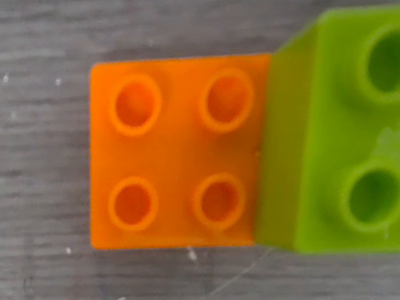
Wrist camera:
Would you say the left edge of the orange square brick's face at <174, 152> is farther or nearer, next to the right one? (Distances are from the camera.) Nearer
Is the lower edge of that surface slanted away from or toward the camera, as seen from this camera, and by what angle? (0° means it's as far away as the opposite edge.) 2 degrees toward the camera
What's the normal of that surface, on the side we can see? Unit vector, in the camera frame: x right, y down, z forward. x=0.21, y=-0.03, z=-0.98
